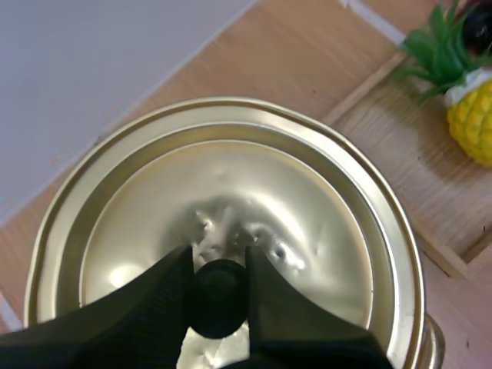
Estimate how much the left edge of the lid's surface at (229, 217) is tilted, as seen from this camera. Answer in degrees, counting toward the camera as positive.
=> -5
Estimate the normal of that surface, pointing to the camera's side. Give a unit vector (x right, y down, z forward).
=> x=-0.04, y=-0.04, z=-1.00
